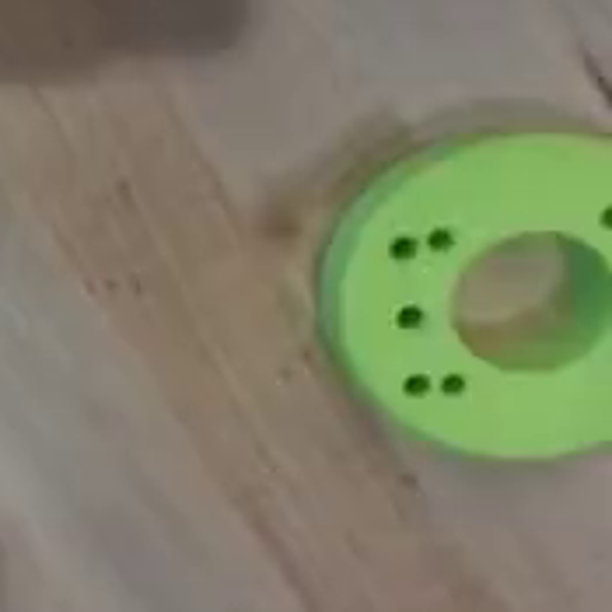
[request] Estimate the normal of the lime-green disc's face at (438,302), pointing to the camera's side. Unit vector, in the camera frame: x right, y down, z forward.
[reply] [0.33, 0.22, -0.92]
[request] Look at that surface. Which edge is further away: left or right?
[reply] Right.
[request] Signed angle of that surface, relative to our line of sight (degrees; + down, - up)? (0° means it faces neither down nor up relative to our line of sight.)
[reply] 13
